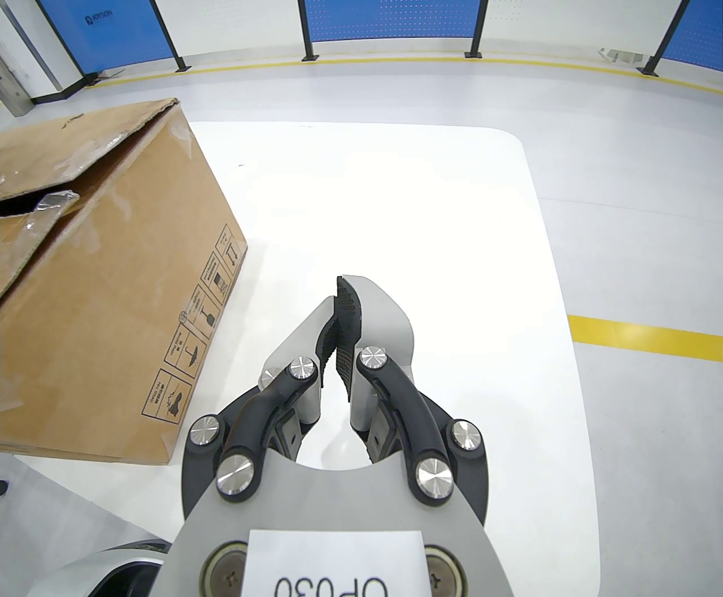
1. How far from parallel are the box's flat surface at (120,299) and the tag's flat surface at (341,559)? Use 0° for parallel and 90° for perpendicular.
87 degrees.
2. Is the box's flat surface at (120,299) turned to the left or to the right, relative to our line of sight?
Right.
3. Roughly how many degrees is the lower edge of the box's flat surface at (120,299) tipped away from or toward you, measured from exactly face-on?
Away by 3 degrees.
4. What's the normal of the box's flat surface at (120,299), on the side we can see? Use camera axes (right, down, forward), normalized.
x=1.00, y=0.04, z=-0.06
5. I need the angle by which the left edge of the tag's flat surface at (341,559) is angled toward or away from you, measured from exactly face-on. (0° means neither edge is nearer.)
Toward by 1 degree.
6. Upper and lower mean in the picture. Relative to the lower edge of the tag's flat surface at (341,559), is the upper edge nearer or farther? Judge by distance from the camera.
Farther.
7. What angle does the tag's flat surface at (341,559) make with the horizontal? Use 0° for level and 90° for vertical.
25 degrees.
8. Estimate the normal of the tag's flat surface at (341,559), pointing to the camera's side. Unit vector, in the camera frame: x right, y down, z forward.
x=0.04, y=-0.83, z=-0.56
